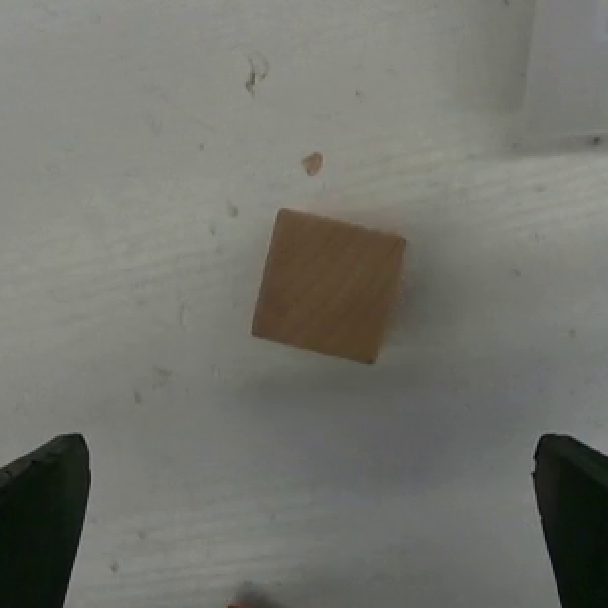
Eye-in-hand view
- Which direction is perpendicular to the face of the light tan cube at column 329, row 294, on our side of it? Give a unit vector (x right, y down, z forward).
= [-0.11, 0.09, -0.99]
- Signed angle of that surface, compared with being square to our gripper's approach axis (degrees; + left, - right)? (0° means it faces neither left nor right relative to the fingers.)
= 6
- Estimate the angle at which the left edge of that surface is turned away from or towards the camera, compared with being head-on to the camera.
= 4 degrees away from the camera
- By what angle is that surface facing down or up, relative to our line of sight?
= 5 degrees down
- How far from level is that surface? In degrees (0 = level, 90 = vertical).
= 3 degrees
